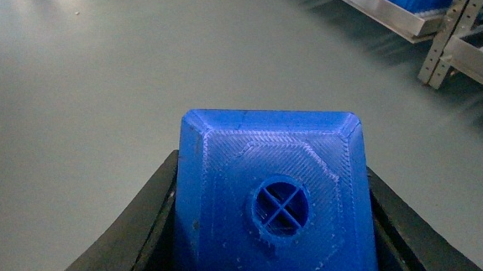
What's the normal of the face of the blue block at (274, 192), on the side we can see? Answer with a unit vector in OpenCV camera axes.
(0.03, -0.09, -1.00)
